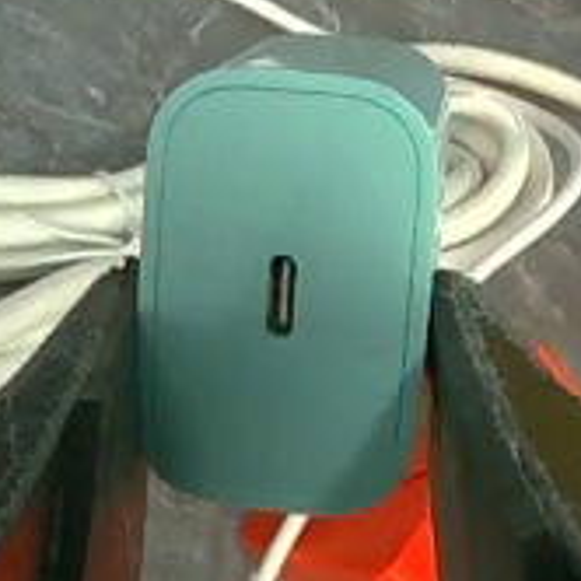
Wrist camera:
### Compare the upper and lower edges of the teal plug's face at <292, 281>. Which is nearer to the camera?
upper

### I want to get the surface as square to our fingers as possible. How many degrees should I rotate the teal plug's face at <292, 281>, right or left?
turn it right by 10°

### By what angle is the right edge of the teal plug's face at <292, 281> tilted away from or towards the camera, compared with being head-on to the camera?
towards by 8°

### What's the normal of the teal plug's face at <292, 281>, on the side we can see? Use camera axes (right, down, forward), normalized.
[-0.14, 0.22, -0.96]

